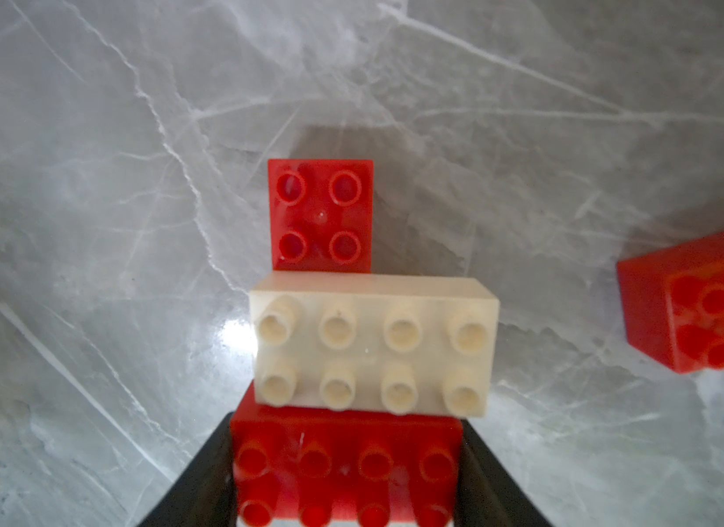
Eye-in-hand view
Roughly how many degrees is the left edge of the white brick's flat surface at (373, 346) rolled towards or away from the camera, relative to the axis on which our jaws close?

Away from the camera by 1°.

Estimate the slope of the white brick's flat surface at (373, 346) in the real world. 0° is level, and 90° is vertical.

5°.

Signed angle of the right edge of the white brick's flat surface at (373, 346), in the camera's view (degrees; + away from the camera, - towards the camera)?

3

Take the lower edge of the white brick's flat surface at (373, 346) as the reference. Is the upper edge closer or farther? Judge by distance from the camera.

Closer.

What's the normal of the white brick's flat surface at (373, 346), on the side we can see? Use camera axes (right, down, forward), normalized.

x=0.02, y=0.16, z=-0.99

